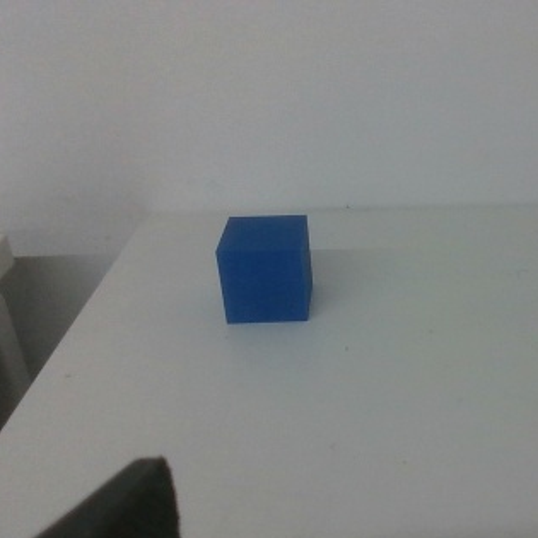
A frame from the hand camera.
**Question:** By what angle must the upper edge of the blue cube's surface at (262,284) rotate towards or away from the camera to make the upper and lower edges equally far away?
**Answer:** Turn it away from the camera by 34 degrees

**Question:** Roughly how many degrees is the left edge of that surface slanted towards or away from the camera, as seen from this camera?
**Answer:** Away by 6 degrees

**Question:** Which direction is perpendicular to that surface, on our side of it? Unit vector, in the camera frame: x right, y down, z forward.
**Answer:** x=-0.08, y=0.54, z=-0.84

